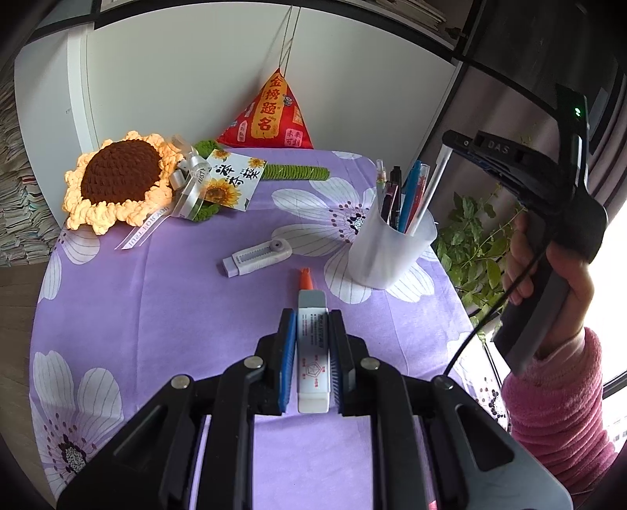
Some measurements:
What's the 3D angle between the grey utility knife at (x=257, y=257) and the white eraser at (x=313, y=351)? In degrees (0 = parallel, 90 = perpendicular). 60 degrees
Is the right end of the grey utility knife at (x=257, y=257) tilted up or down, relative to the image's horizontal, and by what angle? 21 degrees up
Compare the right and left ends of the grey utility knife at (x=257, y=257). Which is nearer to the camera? the left end
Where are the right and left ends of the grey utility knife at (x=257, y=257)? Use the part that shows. (x=290, y=245) and (x=225, y=270)
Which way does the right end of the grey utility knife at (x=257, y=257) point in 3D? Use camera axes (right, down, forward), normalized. [0.83, -0.34, 0.45]
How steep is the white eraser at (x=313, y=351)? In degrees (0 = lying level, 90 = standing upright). 8 degrees
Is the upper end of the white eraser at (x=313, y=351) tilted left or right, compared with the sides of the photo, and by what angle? 2 degrees left
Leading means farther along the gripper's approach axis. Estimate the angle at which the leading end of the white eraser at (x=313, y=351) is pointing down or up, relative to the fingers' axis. 45 degrees up
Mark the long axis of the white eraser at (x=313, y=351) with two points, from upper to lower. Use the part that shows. (x=311, y=289) and (x=315, y=413)
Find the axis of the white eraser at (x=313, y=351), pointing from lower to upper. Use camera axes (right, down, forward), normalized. [-0.02, -0.87, 0.50]
